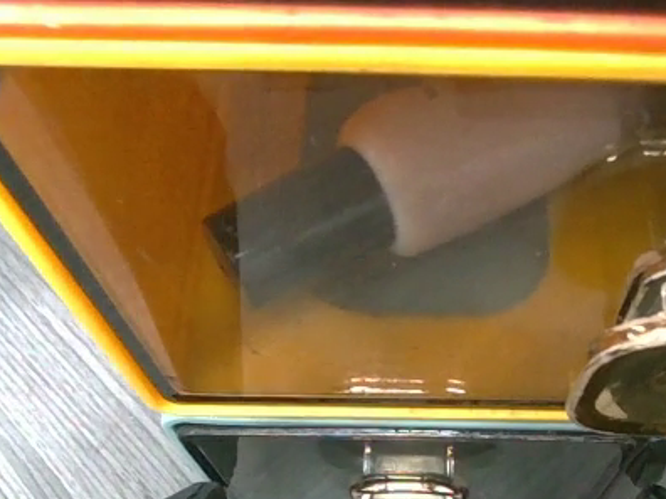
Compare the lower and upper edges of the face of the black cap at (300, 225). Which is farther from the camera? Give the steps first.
Normal (right, down, forward): (-0.05, 0.80, -0.60)
Result: lower

